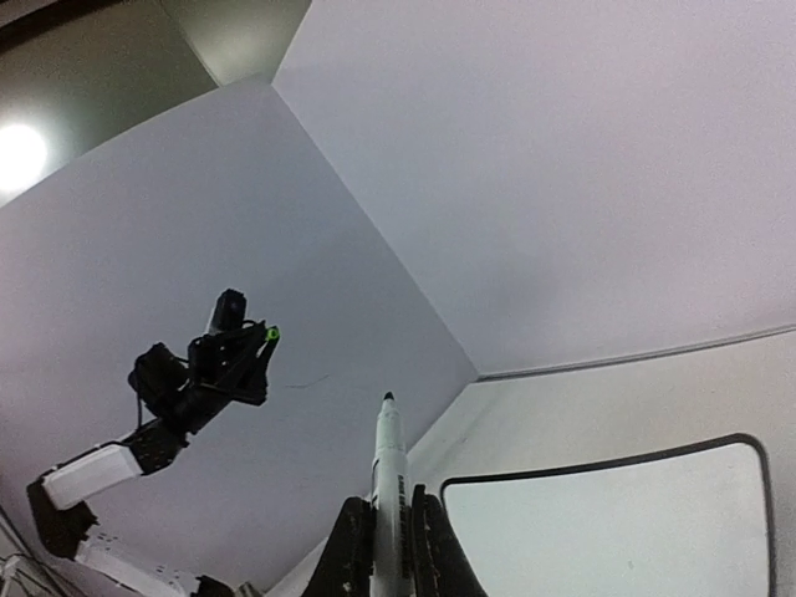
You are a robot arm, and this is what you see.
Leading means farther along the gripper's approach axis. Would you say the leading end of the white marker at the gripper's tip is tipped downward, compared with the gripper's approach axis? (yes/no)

Yes

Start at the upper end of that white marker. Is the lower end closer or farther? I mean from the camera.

Closer

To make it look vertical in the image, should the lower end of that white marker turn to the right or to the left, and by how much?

Turn it 1° to the left

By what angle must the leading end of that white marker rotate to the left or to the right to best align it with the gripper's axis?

0°

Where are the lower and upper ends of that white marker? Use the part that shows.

<392, 596> and <389, 393>

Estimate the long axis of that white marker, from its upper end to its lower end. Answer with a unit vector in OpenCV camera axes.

(0.02, 0.27, -0.96)

